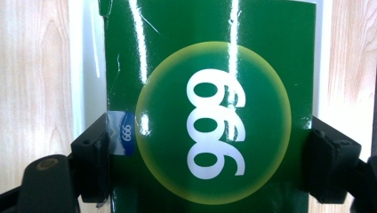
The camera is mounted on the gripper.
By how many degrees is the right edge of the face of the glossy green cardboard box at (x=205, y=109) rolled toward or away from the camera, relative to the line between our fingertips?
2 degrees away.
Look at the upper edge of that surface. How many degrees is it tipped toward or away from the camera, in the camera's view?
7 degrees toward.
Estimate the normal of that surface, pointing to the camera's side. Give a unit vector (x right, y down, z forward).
x=0.05, y=0.10, z=-0.99
